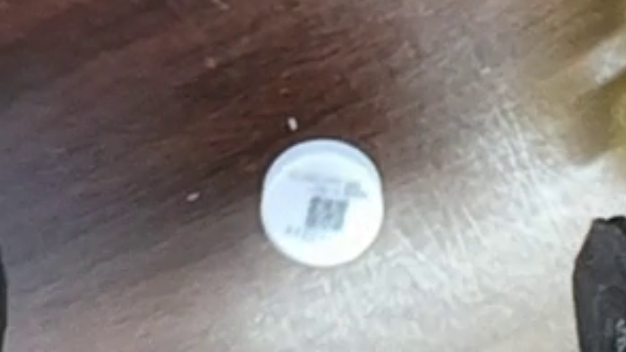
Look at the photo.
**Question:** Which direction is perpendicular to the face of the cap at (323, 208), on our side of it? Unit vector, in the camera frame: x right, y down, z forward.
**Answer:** (0.02, 0.30, -0.95)

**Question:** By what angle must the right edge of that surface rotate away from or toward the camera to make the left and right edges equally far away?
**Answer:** turn it 2° toward the camera

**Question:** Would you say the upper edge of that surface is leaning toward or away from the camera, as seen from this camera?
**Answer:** toward the camera

